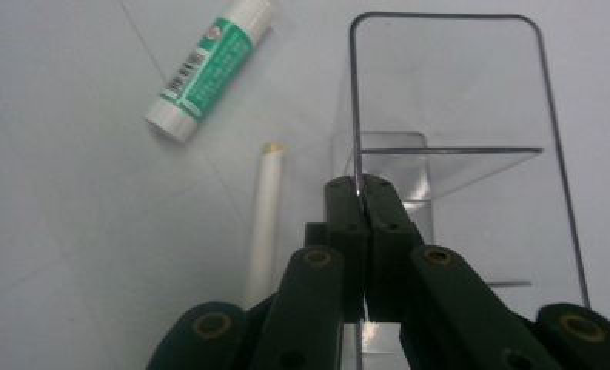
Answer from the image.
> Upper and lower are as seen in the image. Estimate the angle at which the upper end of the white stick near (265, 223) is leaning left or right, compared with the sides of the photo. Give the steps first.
Ends: upper (273, 142); lower (256, 309)
Result: Right by 6 deg.
